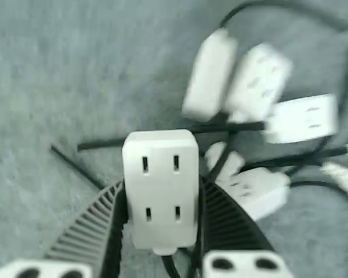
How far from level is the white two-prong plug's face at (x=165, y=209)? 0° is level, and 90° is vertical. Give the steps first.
Normal (right, down, forward): (0.06, 0.28, -0.96)
Up: (0.22, 0.04, -0.97)
Result: 16°
